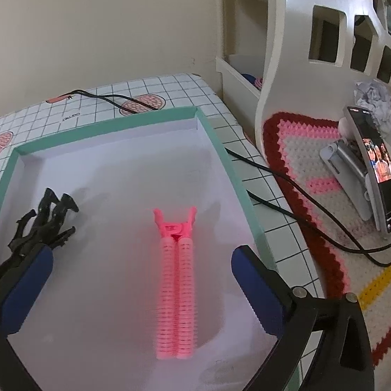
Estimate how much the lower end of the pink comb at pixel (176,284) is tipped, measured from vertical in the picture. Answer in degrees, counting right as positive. -1
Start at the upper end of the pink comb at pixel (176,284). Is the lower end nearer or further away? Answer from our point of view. nearer
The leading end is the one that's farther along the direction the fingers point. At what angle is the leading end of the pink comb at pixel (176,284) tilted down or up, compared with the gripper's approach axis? 40 degrees up
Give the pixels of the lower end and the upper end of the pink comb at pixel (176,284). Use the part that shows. (173,358) and (176,207)
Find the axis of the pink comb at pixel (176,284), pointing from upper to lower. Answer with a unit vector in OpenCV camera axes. x=0.08, y=0.85, z=-0.52
